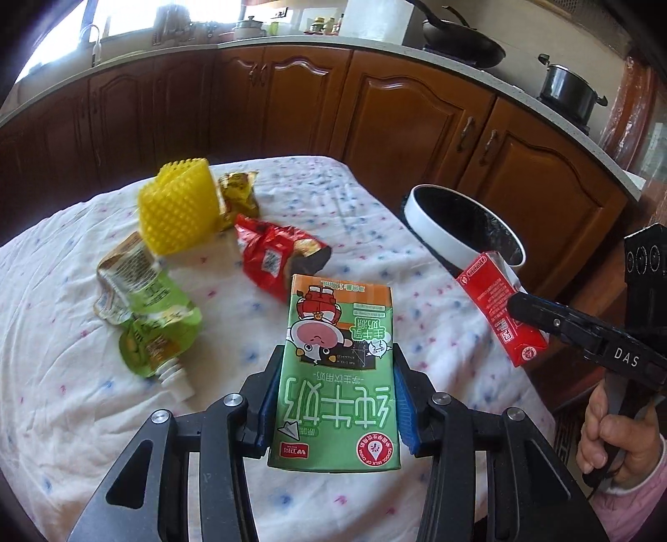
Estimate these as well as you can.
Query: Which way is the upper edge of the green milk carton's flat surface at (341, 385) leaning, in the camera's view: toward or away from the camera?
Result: Away.
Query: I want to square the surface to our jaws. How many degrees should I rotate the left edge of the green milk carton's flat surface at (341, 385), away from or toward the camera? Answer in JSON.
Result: {"turn": "away", "degrees": 7}
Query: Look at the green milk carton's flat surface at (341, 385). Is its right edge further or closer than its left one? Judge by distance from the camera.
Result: Further.
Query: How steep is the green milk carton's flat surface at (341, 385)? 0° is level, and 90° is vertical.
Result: 6°.
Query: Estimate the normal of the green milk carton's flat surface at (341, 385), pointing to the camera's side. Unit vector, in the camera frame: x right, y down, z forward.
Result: x=0.12, y=-0.64, z=-0.76
